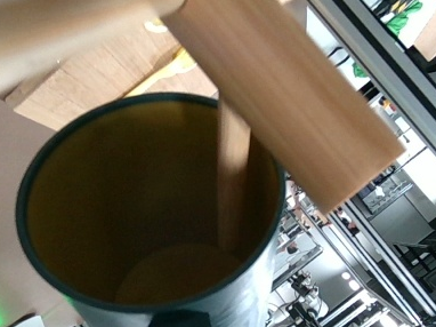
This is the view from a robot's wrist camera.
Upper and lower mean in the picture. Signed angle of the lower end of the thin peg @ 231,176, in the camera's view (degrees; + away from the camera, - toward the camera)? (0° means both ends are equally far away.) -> 57
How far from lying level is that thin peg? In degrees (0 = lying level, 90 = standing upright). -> 15°.
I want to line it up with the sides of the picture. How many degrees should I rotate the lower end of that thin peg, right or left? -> Turn it 4° right.
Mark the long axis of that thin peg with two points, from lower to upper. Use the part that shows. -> 226,249 and 236,100
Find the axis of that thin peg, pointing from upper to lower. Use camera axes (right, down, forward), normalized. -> [-0.01, 0.61, 0.80]
